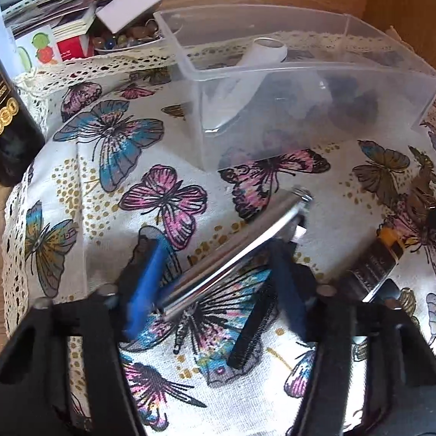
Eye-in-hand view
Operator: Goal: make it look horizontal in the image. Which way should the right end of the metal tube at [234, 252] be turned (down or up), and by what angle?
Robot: Turn it down by 39 degrees.
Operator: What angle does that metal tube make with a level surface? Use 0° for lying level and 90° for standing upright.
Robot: 3 degrees.
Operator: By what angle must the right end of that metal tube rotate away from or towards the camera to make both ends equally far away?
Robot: Turn it towards the camera by 14 degrees.
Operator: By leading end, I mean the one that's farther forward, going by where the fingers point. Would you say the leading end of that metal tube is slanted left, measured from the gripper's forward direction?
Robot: No.
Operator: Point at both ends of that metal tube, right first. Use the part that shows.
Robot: [306, 189] and [158, 310]
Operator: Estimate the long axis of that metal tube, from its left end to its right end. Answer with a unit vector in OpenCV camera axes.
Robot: (0.77, -0.59, 0.25)
